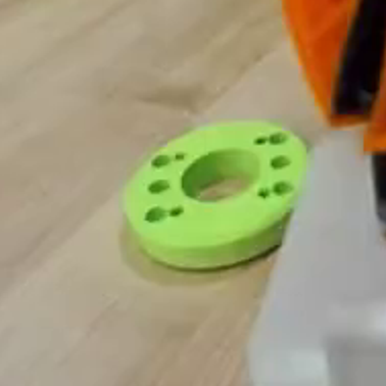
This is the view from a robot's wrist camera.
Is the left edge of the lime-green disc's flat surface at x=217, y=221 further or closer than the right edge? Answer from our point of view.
Further

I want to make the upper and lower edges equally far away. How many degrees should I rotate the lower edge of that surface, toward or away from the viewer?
Turn it away from the viewer by 44 deg

